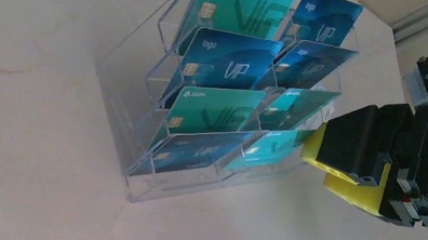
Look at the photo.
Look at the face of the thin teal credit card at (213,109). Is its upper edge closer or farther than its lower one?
closer

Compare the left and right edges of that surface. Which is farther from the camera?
the right edge

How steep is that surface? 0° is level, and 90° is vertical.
65 degrees

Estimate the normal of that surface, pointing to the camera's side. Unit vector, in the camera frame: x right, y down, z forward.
[0.50, 0.69, -0.53]

